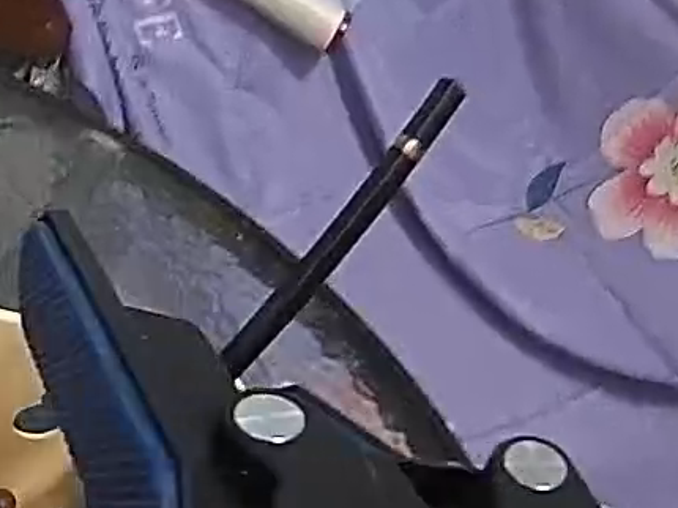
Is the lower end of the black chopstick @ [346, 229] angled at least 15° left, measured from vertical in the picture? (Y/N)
Y
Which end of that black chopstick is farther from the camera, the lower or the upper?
upper
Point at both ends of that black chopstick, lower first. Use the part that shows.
[224, 370] and [456, 80]
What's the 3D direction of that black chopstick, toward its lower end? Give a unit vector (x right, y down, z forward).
[-0.64, 0.76, -0.12]
